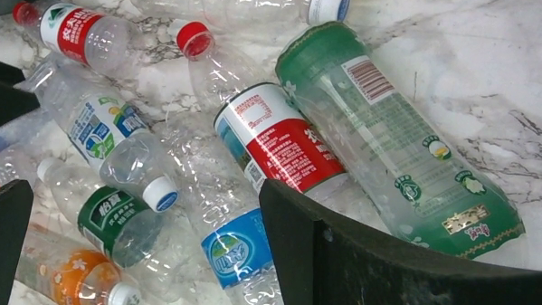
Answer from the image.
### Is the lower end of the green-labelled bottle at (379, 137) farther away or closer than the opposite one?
closer

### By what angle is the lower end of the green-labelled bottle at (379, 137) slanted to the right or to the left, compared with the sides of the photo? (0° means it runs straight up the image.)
right by 38 deg

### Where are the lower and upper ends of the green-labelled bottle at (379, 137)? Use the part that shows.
(475, 258) and (299, 36)

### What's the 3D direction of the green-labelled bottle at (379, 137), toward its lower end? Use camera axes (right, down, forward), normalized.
x=0.49, y=0.82, z=-0.29

